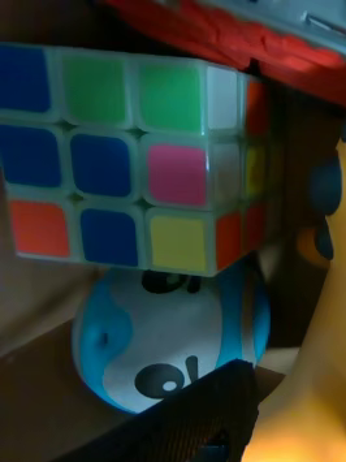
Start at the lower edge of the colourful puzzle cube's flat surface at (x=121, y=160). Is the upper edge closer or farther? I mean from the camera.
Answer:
closer
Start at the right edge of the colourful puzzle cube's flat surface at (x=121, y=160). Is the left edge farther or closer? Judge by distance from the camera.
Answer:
farther
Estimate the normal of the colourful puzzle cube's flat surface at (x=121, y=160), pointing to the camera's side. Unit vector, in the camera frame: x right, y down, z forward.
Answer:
x=-0.50, y=0.27, z=-0.82
